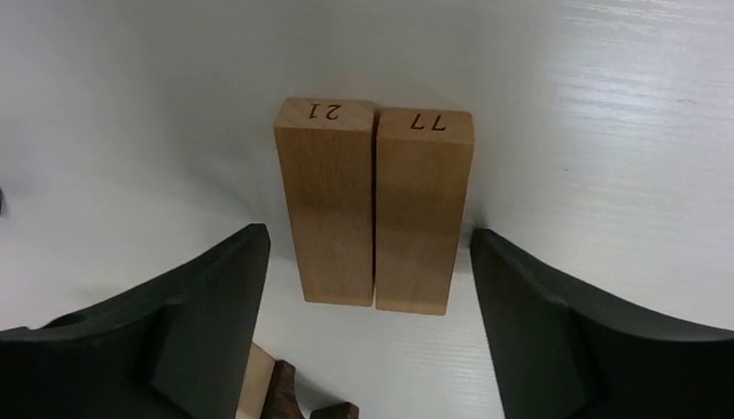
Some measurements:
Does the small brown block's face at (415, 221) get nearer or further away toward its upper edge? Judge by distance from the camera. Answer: nearer
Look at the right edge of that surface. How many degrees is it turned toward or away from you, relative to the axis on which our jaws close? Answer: toward me by 7°
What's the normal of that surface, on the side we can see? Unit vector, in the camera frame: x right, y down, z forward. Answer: (-0.12, 0.69, -0.71)
